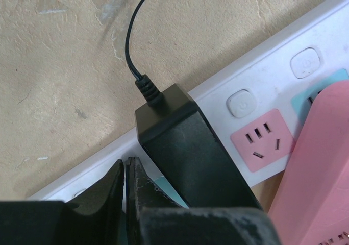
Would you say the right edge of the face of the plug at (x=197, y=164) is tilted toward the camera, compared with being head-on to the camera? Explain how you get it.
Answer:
Normal (right, down, forward): x=0.15, y=0.30, z=-0.94
Result: Nope.
